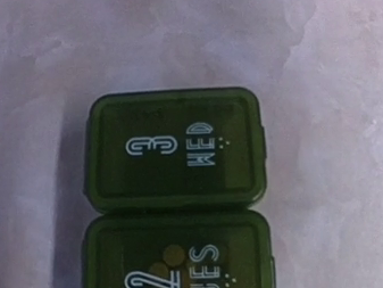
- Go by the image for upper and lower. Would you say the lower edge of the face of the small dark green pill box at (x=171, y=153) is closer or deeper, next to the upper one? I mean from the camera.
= Closer
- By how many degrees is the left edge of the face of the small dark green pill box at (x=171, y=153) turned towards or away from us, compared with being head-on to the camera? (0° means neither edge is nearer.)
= Away by 5°
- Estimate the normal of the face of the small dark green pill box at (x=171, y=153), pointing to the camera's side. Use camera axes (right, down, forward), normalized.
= [-0.03, -0.34, -0.94]
